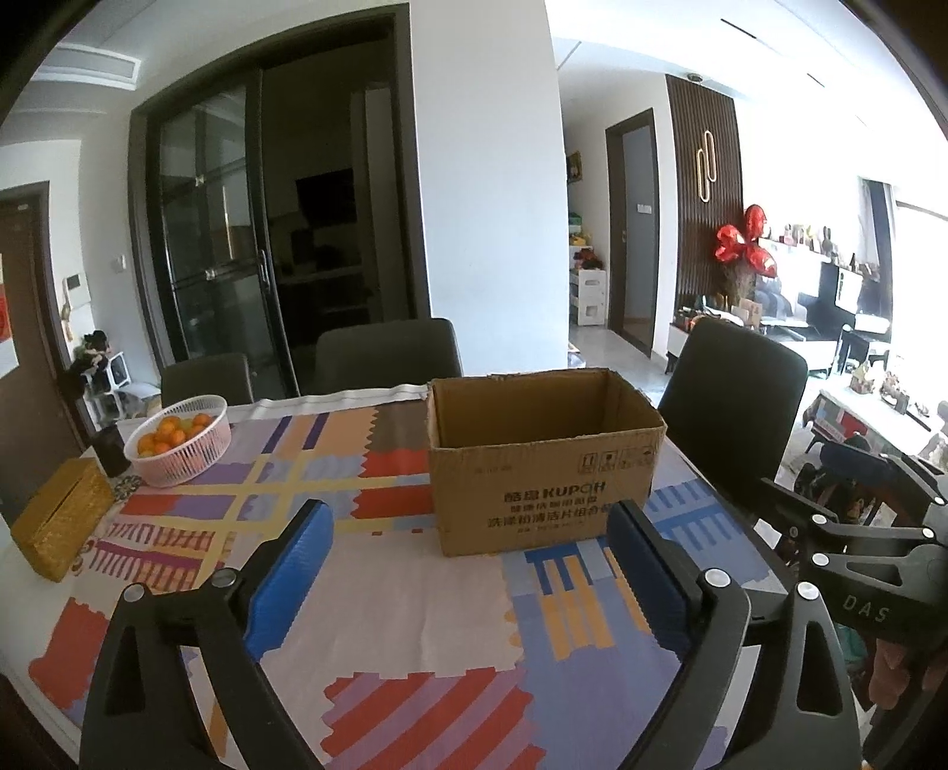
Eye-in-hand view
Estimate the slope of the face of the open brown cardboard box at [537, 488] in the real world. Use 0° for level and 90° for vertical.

89 degrees

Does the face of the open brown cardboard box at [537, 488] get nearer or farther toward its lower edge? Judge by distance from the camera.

Farther

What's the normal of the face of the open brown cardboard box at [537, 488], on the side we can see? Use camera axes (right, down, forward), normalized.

x=0.06, y=0.44, z=-0.90

